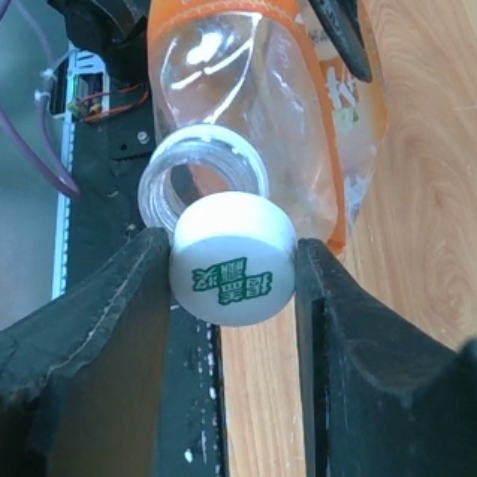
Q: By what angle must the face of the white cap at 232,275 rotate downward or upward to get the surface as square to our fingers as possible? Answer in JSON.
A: {"turn": "down", "degrees": 26}
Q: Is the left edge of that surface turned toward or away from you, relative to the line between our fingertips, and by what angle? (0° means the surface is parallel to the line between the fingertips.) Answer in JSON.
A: {"direction": "toward", "degrees": 4}
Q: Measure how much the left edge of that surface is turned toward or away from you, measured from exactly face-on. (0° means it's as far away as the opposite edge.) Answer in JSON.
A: {"direction": "toward", "degrees": 2}
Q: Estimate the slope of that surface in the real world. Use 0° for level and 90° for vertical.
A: 56°
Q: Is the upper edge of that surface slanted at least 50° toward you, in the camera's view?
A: No
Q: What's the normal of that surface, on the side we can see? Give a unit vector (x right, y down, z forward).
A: (0.03, 0.50, -0.86)
